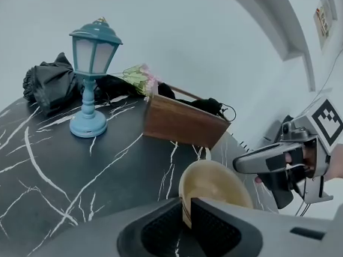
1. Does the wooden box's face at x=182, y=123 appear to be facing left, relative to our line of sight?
no
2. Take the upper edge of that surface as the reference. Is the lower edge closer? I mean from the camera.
no
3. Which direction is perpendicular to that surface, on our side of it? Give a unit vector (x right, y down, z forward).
(0.12, 0.58, -0.81)
